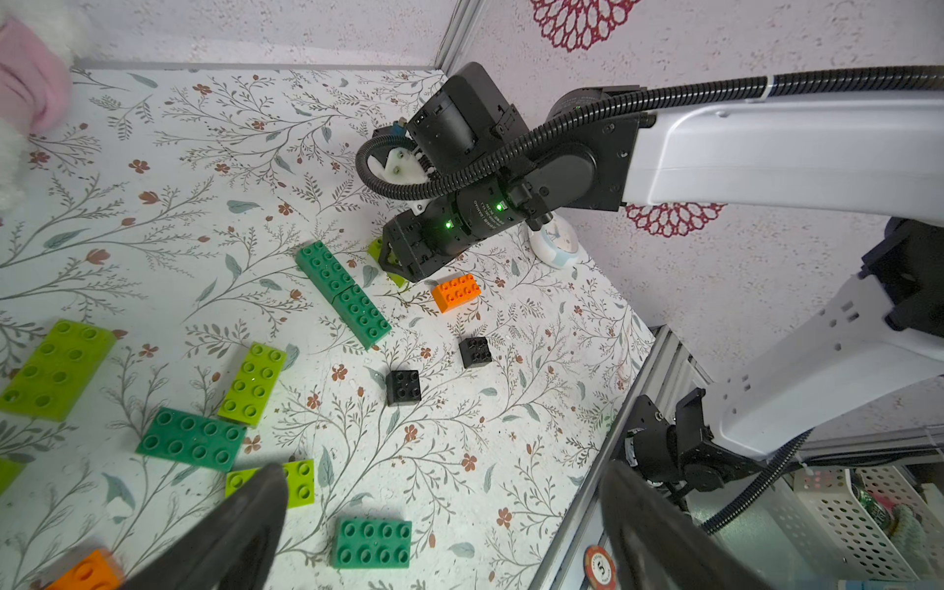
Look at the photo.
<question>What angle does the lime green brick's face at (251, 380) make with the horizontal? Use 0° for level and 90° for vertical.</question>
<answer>3 degrees.</answer>
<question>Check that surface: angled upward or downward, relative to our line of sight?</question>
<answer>Up.</answer>
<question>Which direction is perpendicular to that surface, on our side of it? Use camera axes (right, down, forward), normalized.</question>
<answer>(0.45, -0.49, -0.75)</answer>
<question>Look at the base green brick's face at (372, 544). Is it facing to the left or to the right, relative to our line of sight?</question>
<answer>Right.</answer>
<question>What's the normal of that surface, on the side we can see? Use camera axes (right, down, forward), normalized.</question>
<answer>(0.52, -0.43, -0.74)</answer>
